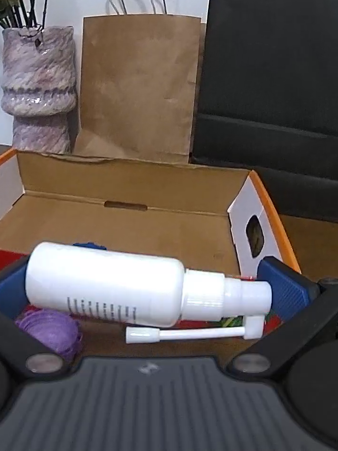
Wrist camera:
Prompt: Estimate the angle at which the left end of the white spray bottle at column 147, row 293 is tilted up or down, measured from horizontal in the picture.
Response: up by 12°

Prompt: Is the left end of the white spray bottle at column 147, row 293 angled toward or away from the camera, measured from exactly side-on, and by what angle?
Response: toward by 7°

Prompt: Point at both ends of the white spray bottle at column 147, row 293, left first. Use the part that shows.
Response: column 27, row 263 and column 269, row 314

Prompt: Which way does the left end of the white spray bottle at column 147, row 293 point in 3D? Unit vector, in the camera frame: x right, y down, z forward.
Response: (-0.97, -0.22, -0.12)

